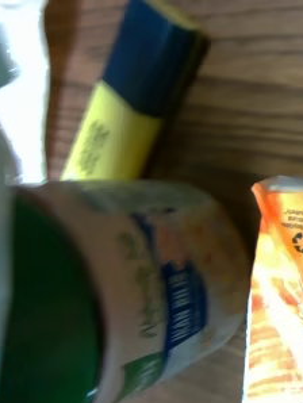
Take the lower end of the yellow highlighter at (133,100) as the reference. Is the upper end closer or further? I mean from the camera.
closer

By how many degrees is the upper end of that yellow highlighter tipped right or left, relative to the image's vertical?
right by 27°

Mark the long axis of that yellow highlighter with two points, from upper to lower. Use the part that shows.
(179,11) and (87,189)

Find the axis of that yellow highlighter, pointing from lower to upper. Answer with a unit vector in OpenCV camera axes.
[0.40, -0.75, -0.53]

